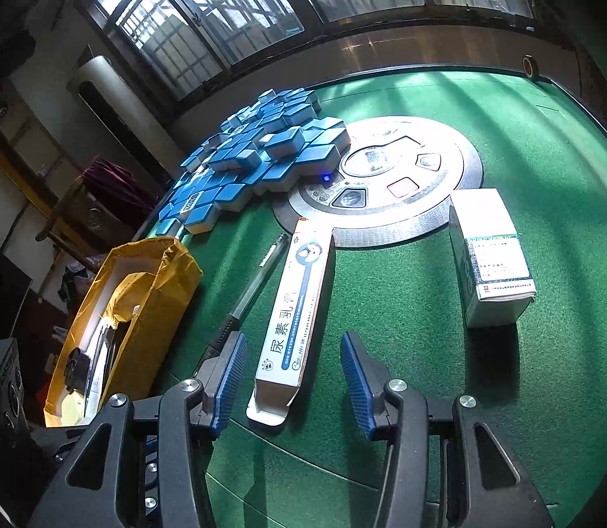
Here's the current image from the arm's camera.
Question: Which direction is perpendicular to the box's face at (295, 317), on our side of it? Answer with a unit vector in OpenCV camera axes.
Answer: [-0.33, -0.55, -0.77]

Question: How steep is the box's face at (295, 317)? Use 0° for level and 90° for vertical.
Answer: 5 degrees

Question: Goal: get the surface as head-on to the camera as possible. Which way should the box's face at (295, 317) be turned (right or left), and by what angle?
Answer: Turn it 23 degrees right

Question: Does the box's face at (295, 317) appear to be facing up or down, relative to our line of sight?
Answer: Up

